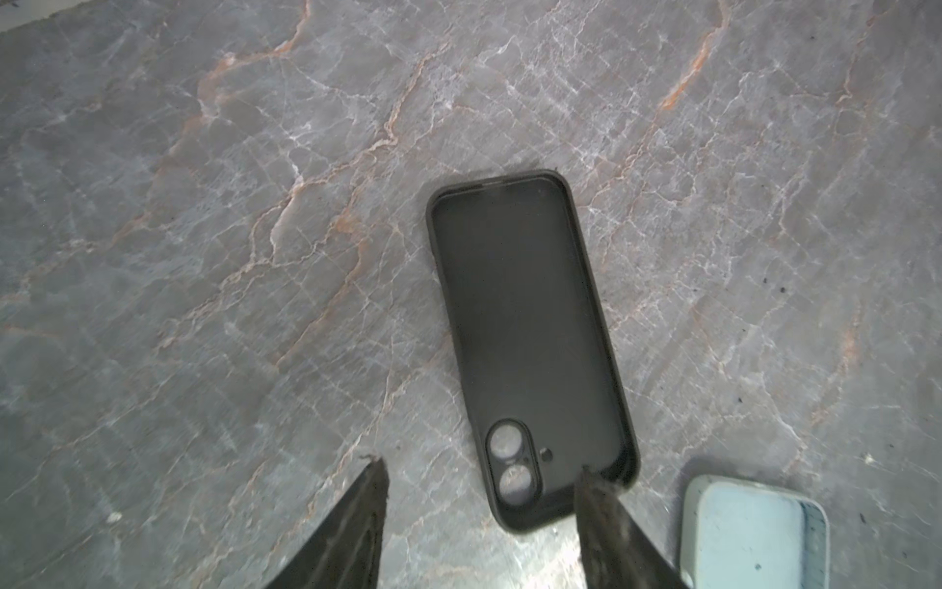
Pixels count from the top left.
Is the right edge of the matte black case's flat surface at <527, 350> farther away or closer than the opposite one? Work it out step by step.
Normal (right, down, forward): (0.10, -0.08, -0.99)
Result: Farther away
